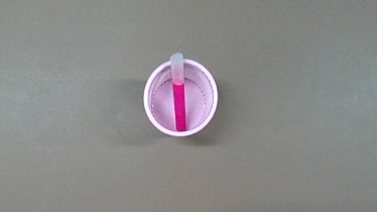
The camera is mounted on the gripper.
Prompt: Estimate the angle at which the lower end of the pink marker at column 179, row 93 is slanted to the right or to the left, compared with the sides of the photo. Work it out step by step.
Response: Ends: lower column 181, row 131; upper column 176, row 53
Result: To the right by 3°.

